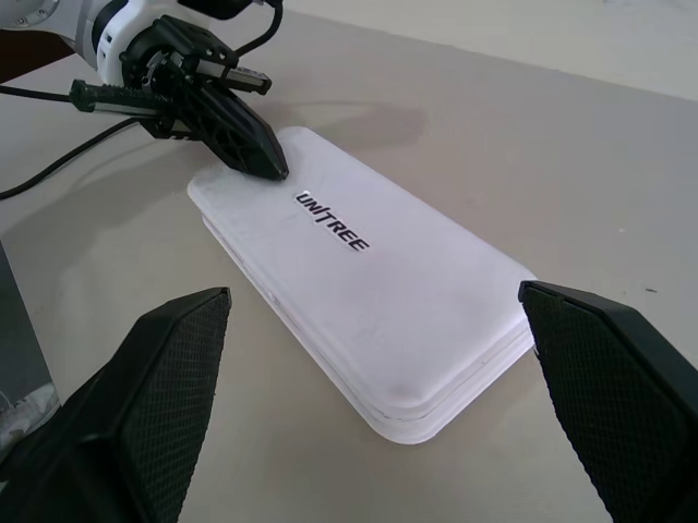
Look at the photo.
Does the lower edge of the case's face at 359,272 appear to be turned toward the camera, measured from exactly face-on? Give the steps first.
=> Normal (right, down, forward): x=-0.16, y=-0.68, z=-0.71
Result: yes
